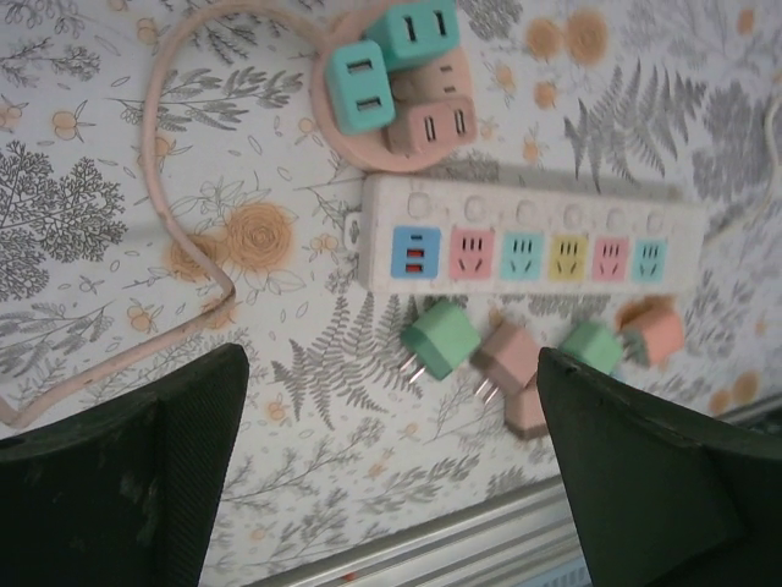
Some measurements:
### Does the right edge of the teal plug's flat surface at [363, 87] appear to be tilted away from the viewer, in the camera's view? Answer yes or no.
yes

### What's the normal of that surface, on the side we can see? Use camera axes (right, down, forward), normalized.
x=0.23, y=0.24, z=-0.94

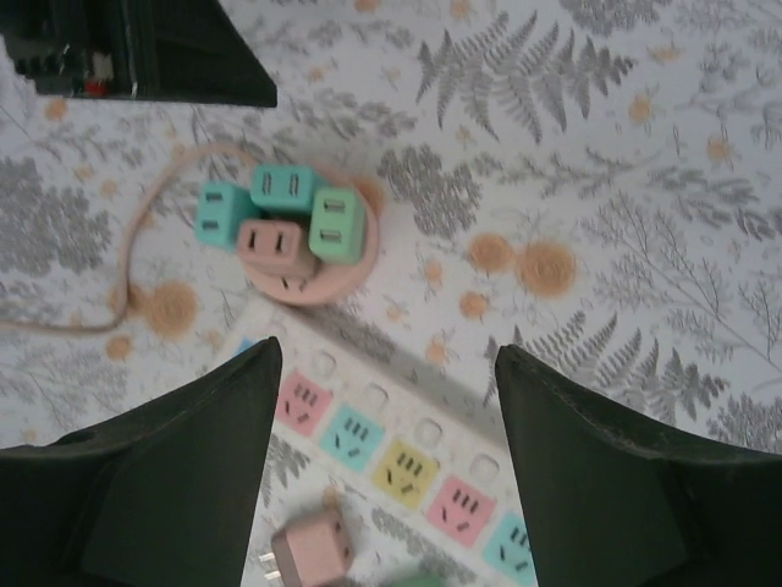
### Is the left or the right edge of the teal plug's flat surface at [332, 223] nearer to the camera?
the right edge

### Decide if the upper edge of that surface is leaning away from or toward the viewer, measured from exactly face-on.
away from the viewer

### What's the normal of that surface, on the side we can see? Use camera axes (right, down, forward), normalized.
x=-0.23, y=-0.07, z=-0.97

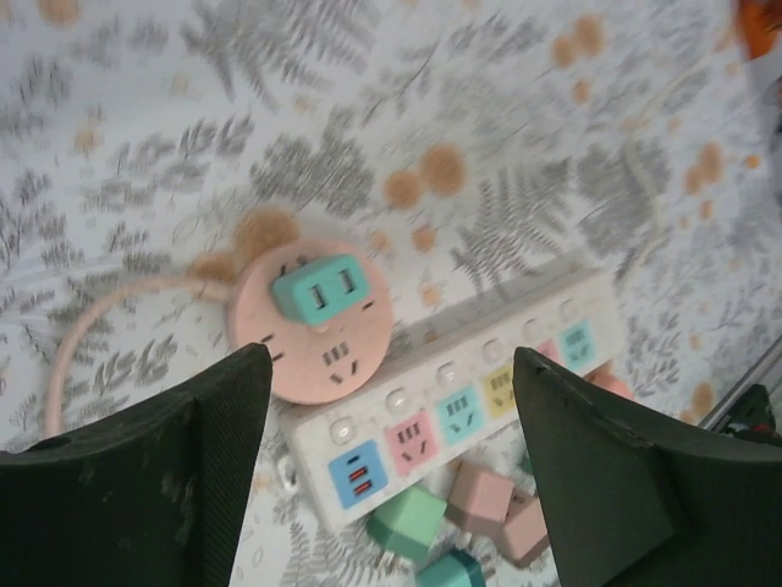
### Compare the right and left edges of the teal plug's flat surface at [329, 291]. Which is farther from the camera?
the right edge

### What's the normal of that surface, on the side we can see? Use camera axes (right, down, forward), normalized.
x=0.48, y=0.06, z=-0.87

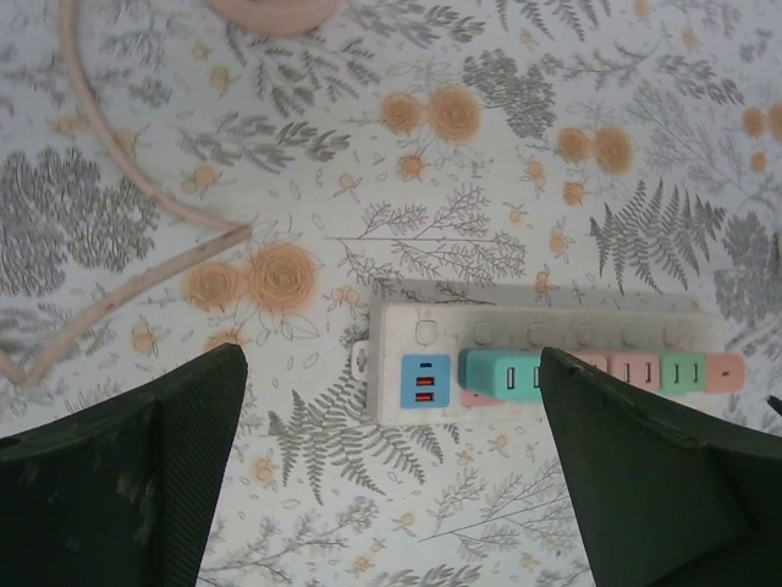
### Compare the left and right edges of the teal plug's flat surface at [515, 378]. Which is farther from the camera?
the right edge

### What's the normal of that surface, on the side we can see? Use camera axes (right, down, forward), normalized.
x=0.33, y=0.00, z=-0.94

